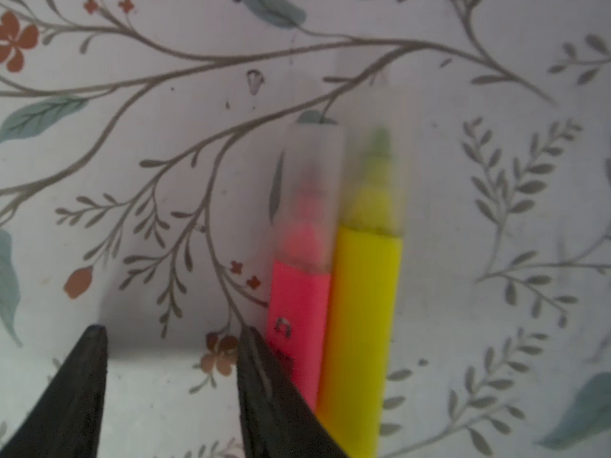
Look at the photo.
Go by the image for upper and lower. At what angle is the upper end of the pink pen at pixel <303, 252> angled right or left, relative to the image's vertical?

Right by 6 degrees

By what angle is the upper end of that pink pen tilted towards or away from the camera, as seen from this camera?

Away from the camera by 1 degree

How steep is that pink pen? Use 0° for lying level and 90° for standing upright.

15 degrees

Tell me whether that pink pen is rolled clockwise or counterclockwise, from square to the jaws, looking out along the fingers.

Clockwise

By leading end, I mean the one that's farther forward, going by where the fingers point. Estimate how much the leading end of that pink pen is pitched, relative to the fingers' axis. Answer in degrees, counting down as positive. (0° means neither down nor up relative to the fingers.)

-52

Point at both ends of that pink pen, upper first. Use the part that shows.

<315, 124> and <288, 400>

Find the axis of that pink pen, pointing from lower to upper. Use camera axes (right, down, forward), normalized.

x=0.13, y=-0.99, z=0.07

